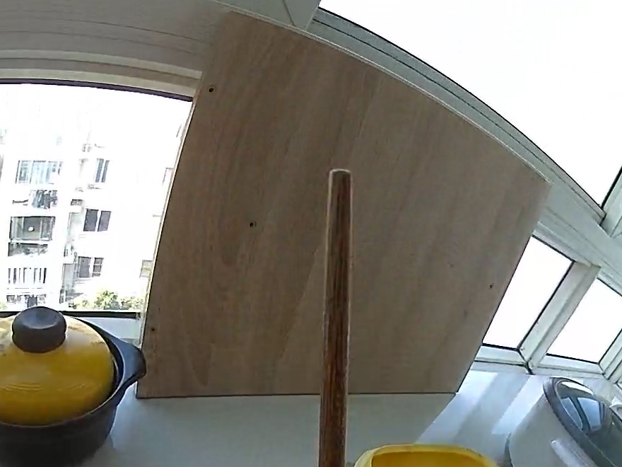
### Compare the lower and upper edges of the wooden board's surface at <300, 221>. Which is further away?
Lower.

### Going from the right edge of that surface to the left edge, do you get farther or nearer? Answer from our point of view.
Nearer.

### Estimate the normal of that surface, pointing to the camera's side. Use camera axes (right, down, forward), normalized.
[0.47, 0.28, -0.84]

